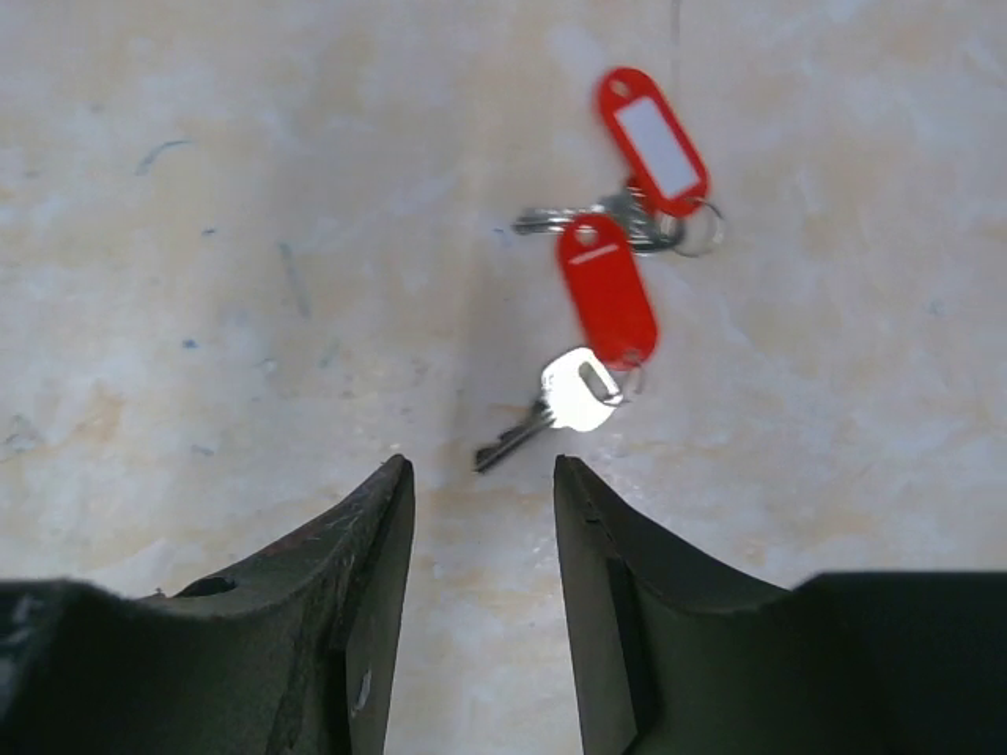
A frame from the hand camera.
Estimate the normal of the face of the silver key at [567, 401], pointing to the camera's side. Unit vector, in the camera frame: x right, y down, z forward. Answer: [0.02, 0.09, -1.00]
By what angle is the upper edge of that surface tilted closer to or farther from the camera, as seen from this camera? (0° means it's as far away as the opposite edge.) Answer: 7 degrees closer to the camera
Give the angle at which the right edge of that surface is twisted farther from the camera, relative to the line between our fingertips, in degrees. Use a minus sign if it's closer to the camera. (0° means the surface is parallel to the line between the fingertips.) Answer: 0
